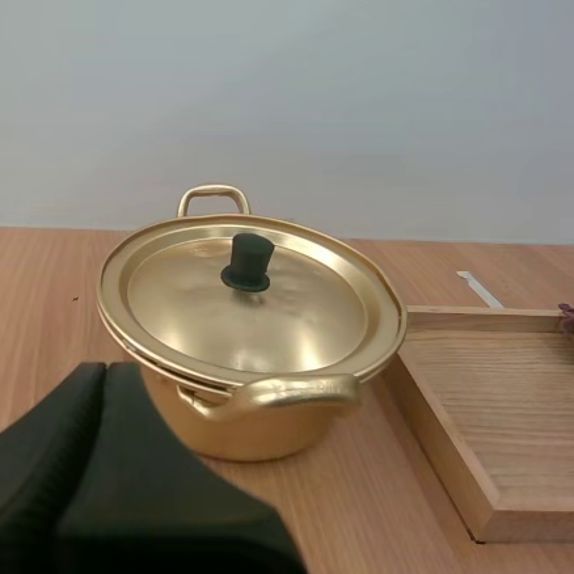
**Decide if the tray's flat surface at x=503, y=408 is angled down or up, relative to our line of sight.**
up

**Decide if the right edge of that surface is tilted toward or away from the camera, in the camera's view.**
away

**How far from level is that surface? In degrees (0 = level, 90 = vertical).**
0 deg

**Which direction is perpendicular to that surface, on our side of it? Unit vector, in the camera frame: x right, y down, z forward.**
[0.17, -0.83, -0.53]

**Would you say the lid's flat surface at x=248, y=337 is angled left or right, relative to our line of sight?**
right

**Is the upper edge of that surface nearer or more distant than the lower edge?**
more distant

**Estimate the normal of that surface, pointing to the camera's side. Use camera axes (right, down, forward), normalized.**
[0.19, -0.82, -0.54]

